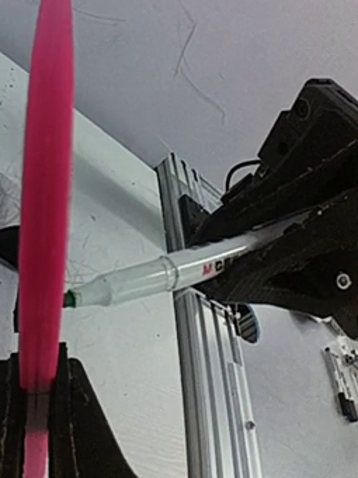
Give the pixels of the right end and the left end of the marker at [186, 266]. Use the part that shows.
[305, 220] and [64, 304]

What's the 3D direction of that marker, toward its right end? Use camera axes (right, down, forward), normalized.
[0.76, -0.22, 0.61]

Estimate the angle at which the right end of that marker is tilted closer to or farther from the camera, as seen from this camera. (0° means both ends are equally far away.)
farther by 41 degrees

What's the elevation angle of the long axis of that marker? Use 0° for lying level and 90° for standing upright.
26 degrees

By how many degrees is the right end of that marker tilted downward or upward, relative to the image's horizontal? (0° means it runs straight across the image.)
up by 19 degrees

